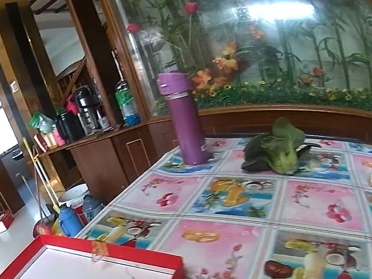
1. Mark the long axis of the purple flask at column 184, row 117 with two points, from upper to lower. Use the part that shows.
column 169, row 71 and column 197, row 164
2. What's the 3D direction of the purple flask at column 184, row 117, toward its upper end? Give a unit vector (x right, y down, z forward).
x=-0.25, y=-0.93, z=-0.25
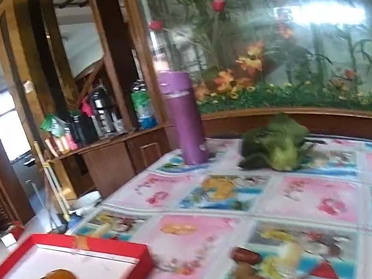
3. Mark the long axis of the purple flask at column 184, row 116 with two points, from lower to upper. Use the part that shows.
column 197, row 164 and column 172, row 68
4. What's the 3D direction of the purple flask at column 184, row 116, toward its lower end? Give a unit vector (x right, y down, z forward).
x=0.24, y=0.95, z=0.20
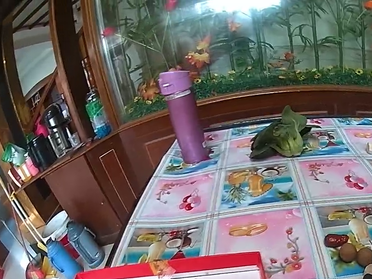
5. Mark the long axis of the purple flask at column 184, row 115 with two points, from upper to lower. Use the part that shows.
column 171, row 69 and column 199, row 162
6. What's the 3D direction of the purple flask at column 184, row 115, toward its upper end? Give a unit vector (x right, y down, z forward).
x=-0.31, y=-0.89, z=-0.32
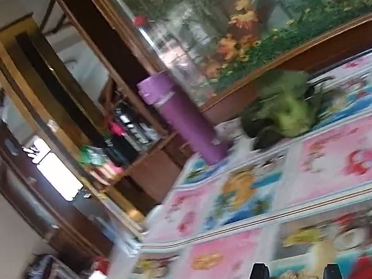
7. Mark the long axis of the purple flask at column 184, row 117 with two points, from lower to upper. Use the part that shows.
column 223, row 159 and column 146, row 76
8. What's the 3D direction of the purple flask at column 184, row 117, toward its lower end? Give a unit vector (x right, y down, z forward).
x=0.69, y=0.71, z=0.14
